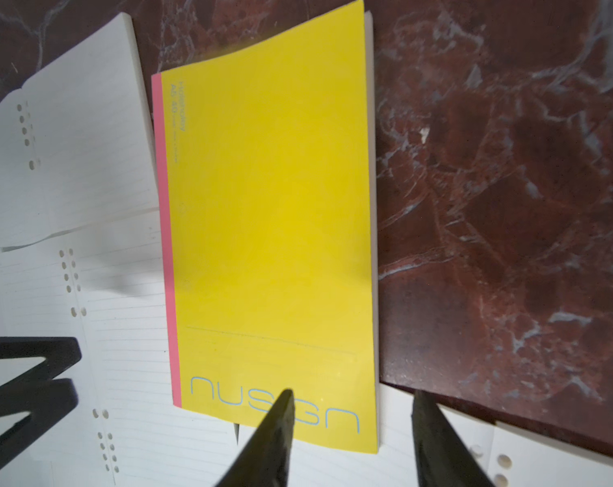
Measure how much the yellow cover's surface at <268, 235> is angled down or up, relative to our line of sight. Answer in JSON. {"direction": "down", "degrees": 4}
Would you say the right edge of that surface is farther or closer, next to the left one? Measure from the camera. closer
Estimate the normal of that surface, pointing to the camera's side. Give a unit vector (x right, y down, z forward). x=-0.50, y=0.08, z=-0.86
